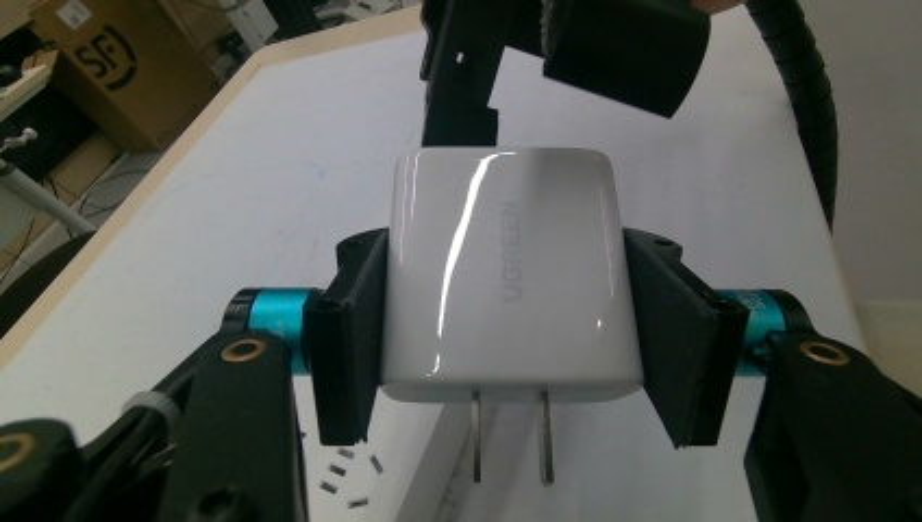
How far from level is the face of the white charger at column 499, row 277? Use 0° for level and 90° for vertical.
22°
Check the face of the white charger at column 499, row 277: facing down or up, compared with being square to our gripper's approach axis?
Up
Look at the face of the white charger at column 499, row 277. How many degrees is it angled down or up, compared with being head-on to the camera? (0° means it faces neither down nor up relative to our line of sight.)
Up by 23°
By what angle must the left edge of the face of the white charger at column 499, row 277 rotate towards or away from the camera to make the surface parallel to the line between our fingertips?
Turn it towards the camera by 2°
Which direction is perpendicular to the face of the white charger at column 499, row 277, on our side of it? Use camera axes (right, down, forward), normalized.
[-0.04, -0.42, -0.91]
